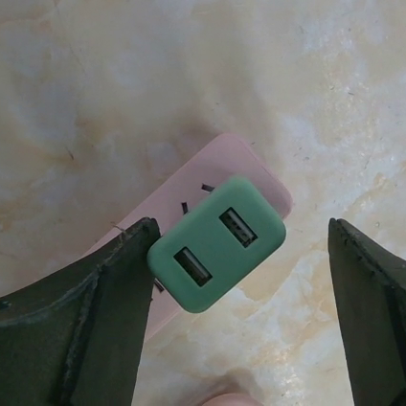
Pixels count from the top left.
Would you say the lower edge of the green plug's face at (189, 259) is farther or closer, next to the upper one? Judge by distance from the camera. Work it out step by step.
Normal (right, down, forward): (-0.15, 0.13, -0.98)
Result: farther
